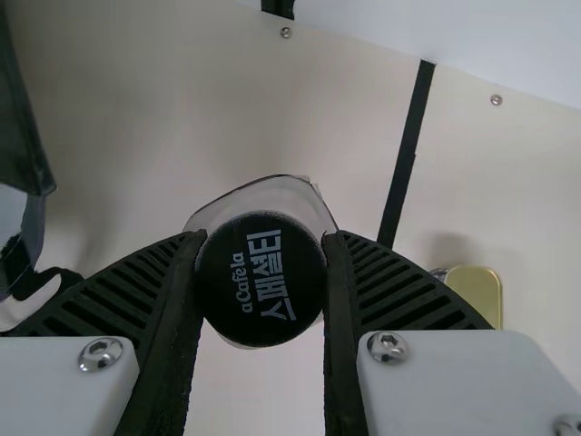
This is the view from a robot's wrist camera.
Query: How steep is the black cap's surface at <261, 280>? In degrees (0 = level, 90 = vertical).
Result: 20°.
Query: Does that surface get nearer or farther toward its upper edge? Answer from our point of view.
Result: Nearer.
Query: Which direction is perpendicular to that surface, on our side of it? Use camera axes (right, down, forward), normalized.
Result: [0.00, 0.20, -0.98]
